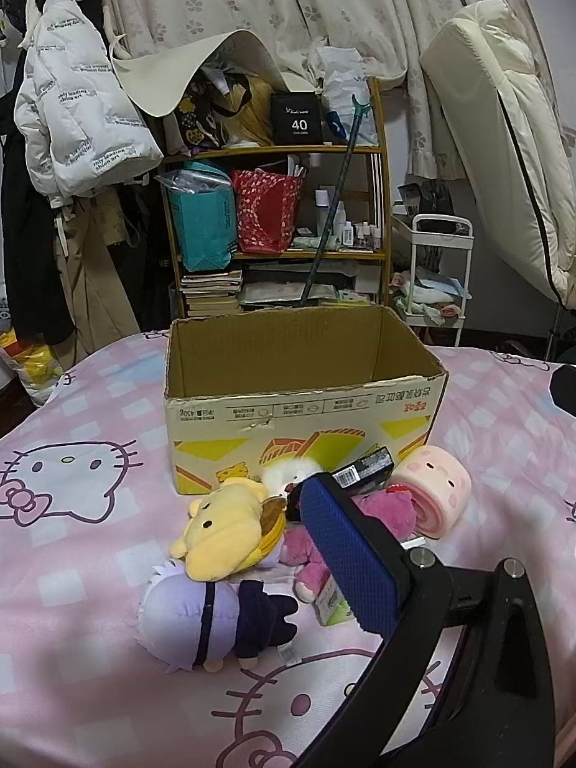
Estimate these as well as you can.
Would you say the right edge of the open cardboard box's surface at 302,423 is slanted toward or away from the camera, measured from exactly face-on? Away from the camera.
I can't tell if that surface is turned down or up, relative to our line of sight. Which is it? Down.
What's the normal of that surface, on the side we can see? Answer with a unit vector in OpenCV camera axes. [0.23, 0.59, -0.78]
